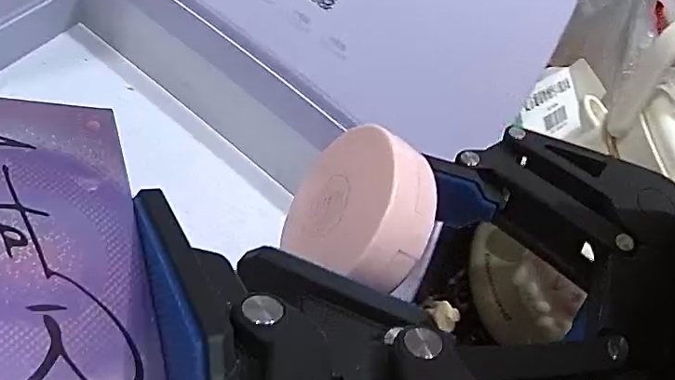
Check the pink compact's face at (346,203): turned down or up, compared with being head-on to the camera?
up
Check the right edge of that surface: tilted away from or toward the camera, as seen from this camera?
toward the camera
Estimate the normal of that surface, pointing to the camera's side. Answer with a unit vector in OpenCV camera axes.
[-0.72, -0.39, -0.58]
